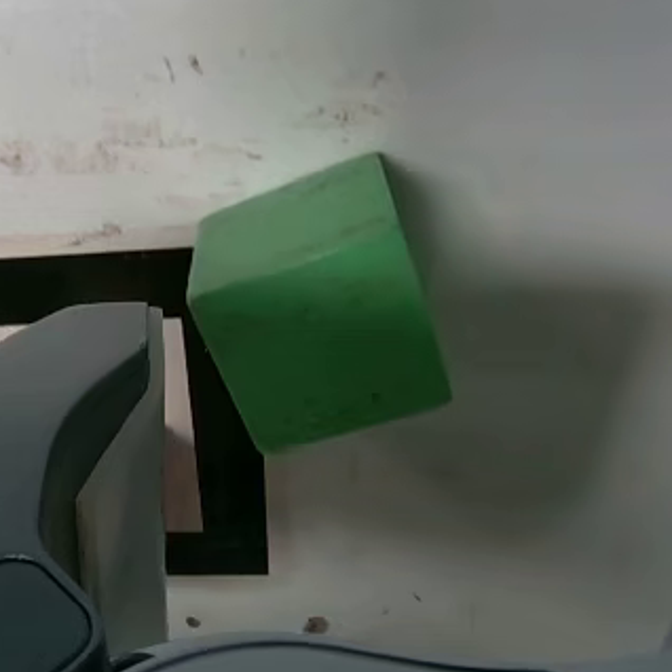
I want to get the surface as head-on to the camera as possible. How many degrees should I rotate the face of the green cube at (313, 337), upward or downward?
Turn it upward by 31 deg
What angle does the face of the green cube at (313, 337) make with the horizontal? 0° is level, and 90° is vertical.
1 deg
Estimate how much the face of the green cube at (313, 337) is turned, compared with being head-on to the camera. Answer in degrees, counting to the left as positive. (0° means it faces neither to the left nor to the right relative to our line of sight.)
-3
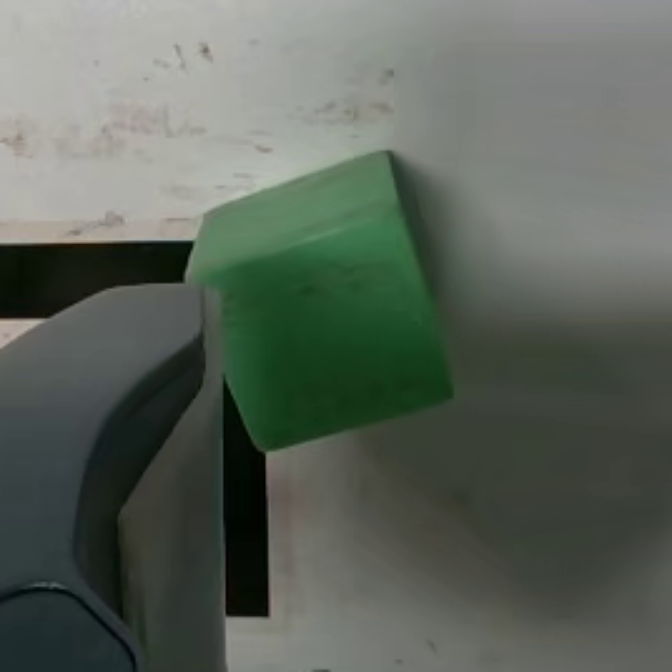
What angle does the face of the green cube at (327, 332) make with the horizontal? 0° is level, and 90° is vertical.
2 deg
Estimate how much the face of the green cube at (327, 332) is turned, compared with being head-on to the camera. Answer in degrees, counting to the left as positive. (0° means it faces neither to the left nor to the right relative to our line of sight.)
1
